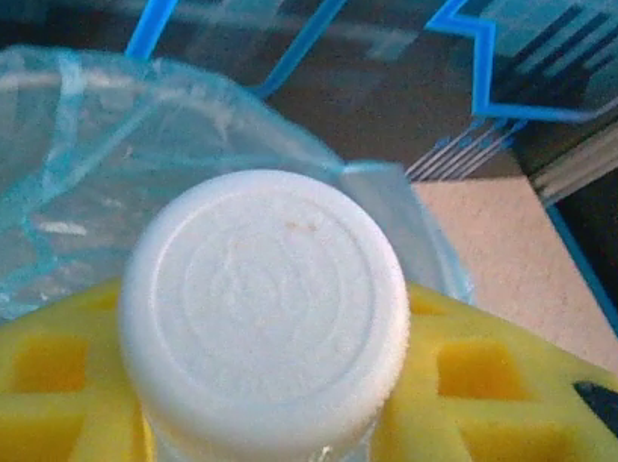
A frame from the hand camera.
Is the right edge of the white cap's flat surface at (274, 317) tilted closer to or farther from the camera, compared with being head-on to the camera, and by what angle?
5° farther from the camera
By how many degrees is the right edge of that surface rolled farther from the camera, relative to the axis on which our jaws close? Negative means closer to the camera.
4
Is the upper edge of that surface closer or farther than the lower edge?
farther
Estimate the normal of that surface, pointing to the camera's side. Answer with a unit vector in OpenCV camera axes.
(0.13, -0.42, -0.90)
